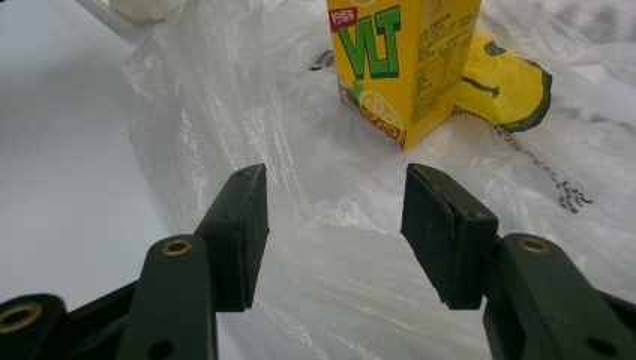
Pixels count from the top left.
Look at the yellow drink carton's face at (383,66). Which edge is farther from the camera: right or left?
Left.
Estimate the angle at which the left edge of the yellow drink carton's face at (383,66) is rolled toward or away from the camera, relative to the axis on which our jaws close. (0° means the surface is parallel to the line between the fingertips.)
53° away.
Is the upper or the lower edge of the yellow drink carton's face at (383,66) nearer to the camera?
Upper.
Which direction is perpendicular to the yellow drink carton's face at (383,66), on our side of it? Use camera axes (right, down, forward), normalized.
x=-0.79, y=0.56, z=-0.24
